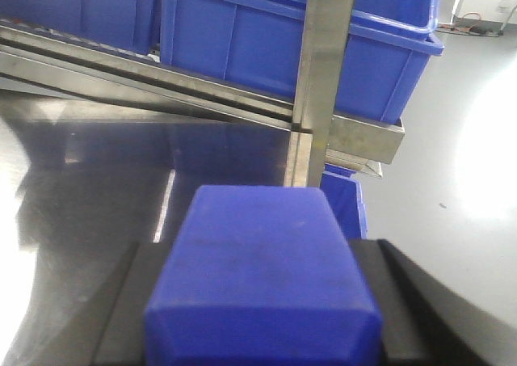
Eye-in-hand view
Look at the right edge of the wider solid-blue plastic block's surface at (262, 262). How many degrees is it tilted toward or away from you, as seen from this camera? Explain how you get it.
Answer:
Normal (right, down, forward): [-0.01, -0.91, -0.41]
Result: 0 degrees
